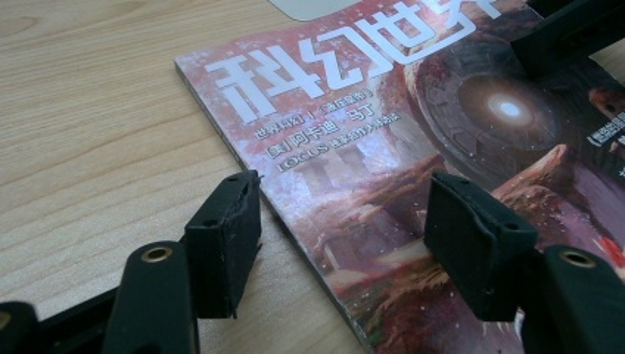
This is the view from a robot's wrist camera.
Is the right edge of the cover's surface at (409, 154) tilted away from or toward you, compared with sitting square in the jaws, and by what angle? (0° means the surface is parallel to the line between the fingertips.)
4 degrees away.

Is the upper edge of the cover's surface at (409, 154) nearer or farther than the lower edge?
Farther.

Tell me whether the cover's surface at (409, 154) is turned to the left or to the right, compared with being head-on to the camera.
Right.

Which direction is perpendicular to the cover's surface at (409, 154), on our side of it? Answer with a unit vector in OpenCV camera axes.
[0.07, -0.56, -0.83]

